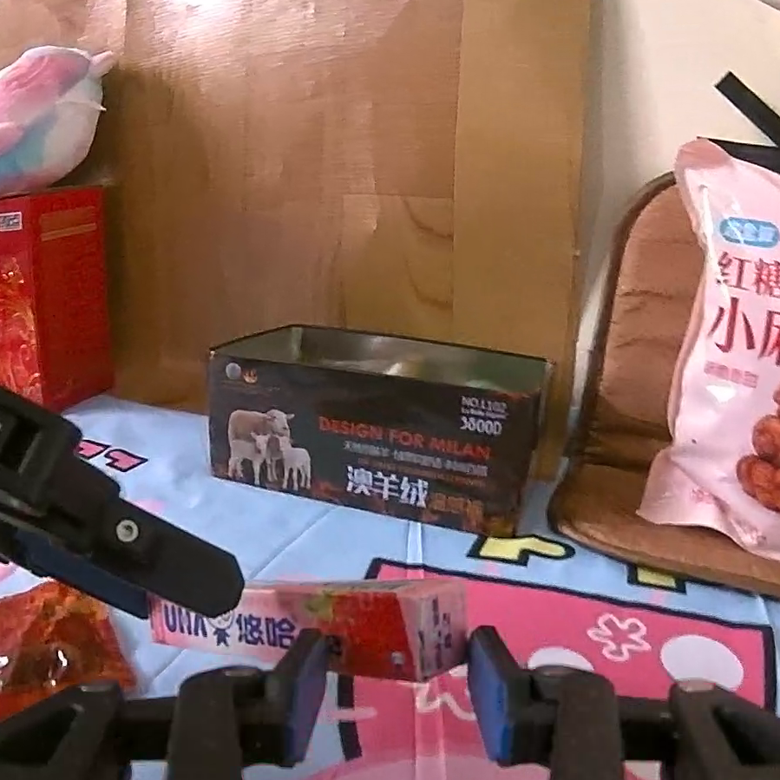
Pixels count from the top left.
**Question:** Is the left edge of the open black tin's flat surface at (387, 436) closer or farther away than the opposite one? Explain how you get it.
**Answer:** Normal (right, down, forward): (-0.33, 0.20, -0.92)
Result: Farther away

